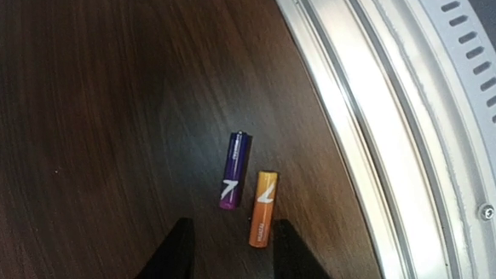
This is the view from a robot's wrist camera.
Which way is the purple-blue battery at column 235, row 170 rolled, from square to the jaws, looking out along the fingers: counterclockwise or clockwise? clockwise
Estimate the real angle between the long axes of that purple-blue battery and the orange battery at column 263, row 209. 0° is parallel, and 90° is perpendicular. 3°
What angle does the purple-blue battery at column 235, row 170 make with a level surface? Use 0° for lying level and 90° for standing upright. 2°
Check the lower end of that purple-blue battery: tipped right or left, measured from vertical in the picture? left
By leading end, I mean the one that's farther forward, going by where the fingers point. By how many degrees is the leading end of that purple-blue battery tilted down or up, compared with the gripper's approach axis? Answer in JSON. {"direction": "up", "degrees": 53}
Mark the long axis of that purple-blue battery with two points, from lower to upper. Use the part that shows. column 228, row 209 and column 242, row 131
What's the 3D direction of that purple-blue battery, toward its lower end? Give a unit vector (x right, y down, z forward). x=-0.17, y=0.99, z=-0.03
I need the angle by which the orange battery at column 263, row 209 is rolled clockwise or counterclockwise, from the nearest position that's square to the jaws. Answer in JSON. {"direction": "clockwise", "degrees": 9}
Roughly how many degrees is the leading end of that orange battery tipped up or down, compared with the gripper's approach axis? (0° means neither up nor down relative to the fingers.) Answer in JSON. {"direction": "up", "degrees": 56}
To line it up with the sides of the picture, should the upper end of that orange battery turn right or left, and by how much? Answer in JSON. {"turn": "left", "degrees": 9}
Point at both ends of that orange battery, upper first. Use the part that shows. column 269, row 171 and column 257, row 247
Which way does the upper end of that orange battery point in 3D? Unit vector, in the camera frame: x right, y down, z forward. x=0.13, y=-0.99, z=-0.02
